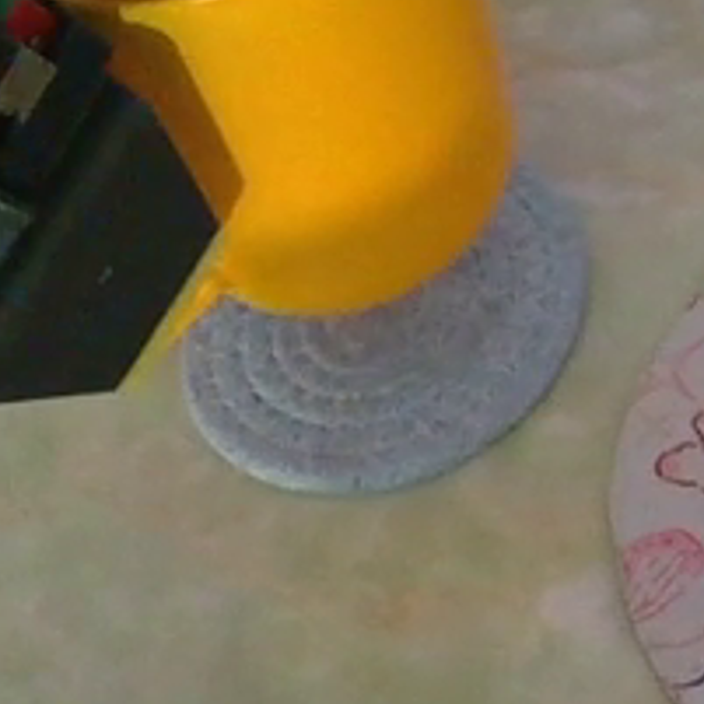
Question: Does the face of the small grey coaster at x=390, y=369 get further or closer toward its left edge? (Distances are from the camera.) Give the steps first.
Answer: Normal (right, down, forward): (-0.31, -0.58, -0.75)
Result: Further

